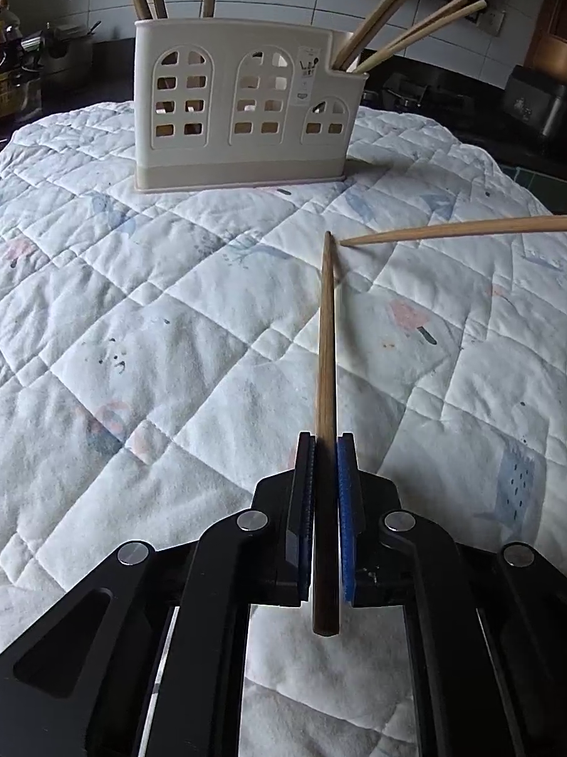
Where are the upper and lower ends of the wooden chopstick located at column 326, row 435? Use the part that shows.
column 328, row 231 and column 324, row 635

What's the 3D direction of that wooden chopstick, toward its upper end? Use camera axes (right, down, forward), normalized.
(0.09, -0.65, 0.75)

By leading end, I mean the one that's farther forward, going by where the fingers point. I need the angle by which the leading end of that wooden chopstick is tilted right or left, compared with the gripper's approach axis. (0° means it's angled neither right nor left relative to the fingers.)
right by 1°

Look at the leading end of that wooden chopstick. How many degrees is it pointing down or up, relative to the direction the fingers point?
up by 21°

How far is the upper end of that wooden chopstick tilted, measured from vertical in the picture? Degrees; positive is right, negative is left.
0

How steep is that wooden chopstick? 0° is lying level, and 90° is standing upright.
11°

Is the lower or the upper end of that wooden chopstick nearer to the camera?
lower

